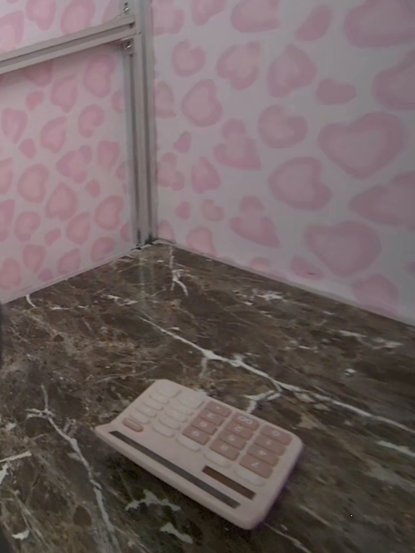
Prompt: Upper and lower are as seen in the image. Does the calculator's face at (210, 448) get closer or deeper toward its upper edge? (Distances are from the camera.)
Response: Deeper.

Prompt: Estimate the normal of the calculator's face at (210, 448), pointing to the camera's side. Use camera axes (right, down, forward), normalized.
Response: x=0.09, y=-0.93, z=-0.36

